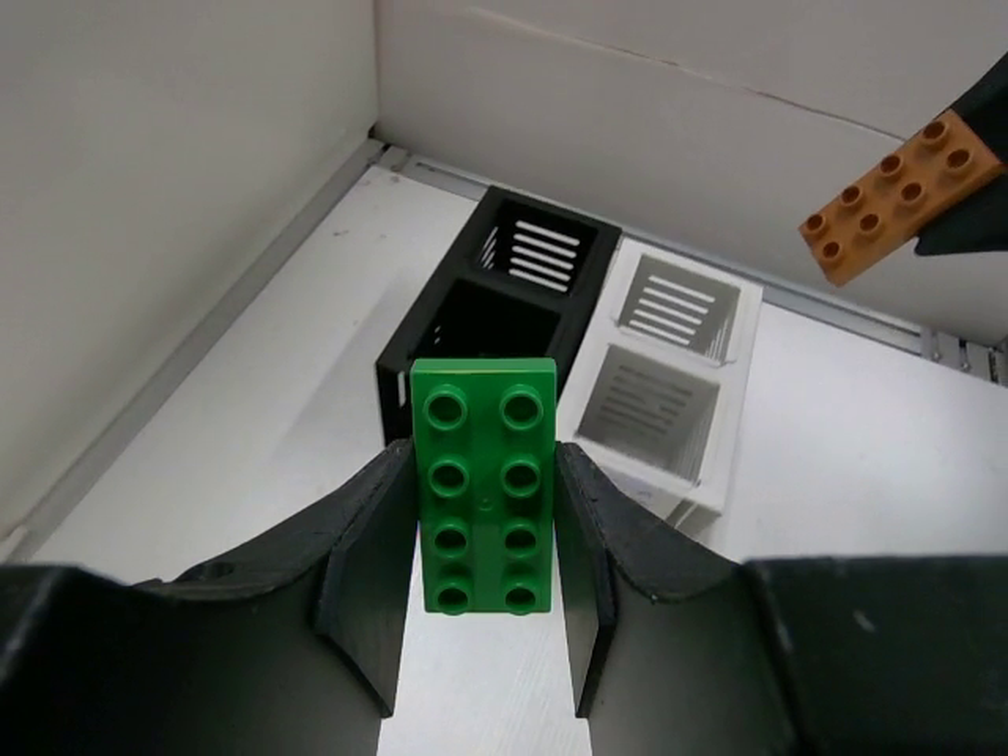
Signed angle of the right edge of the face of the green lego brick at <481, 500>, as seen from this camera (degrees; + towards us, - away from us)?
5
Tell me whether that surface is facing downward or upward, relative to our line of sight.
down
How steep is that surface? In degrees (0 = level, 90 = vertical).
55 degrees
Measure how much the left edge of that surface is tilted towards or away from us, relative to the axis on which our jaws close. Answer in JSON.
{"direction": "away", "degrees": 2}
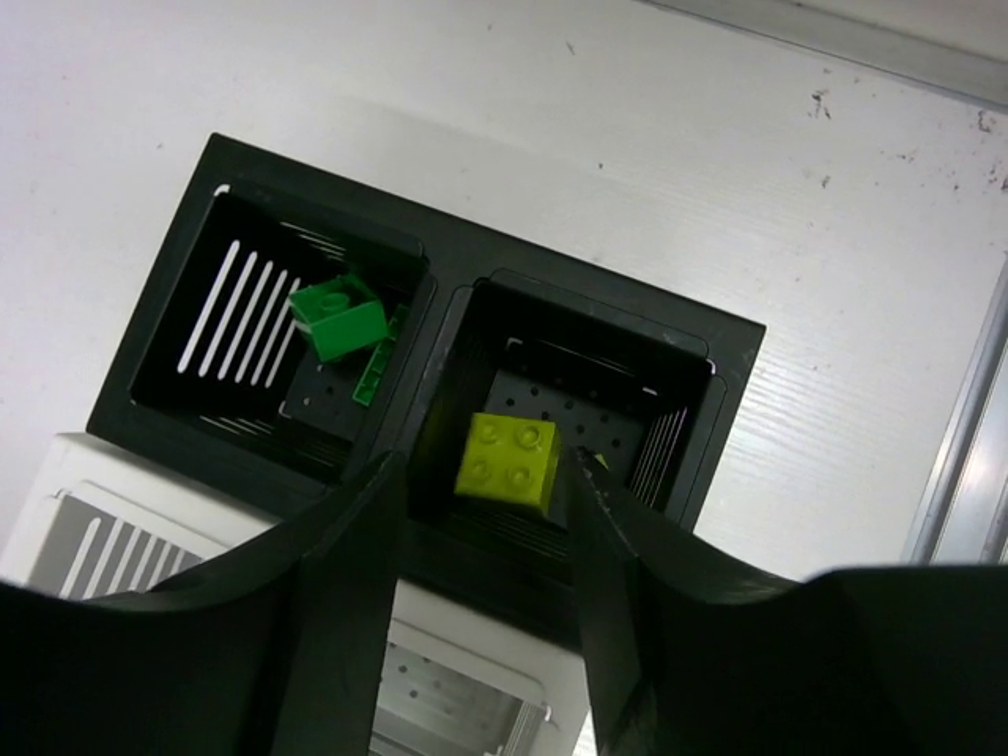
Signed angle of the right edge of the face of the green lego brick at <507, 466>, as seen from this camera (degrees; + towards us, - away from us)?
7
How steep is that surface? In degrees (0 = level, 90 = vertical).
7 degrees
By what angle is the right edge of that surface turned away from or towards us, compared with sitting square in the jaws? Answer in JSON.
{"direction": "towards", "degrees": 7}
